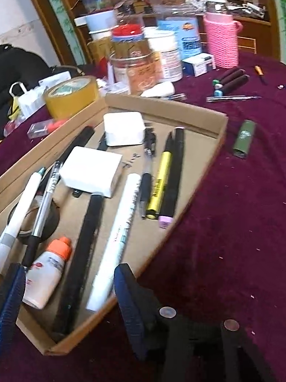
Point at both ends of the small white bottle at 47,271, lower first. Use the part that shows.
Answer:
29,305 and 66,236
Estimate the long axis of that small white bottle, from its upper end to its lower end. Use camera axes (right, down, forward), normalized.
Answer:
(-0.20, 0.68, -0.71)
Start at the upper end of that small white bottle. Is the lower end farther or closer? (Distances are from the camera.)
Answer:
Closer
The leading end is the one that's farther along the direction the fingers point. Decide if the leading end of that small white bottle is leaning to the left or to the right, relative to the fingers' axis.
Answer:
Right
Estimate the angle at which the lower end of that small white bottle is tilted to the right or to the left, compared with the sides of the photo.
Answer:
Left by 28 degrees
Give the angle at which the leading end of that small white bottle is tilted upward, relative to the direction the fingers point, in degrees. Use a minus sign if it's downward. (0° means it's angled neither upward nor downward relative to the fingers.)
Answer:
38
